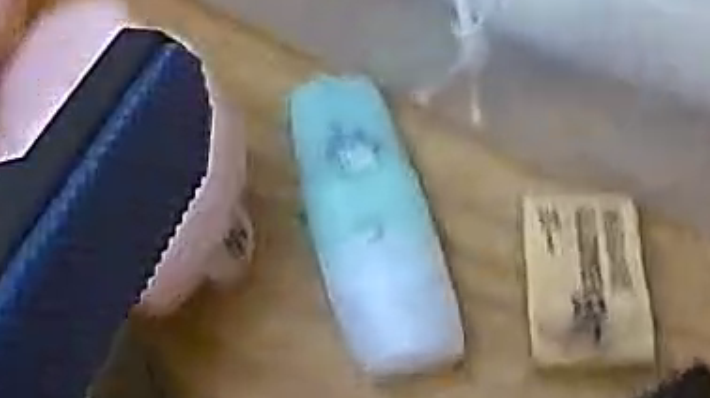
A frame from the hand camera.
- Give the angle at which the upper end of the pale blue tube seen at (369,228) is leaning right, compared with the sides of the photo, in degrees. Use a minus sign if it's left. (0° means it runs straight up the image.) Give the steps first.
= Ends: upper (329,73); lower (414,380)
Result: -15
